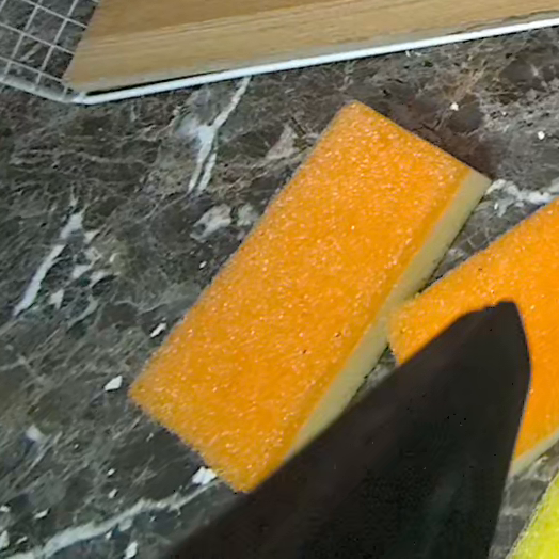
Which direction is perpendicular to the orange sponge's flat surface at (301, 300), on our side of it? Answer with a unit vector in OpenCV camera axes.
(-0.62, -0.20, -0.76)

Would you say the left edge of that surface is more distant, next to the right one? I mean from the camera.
yes

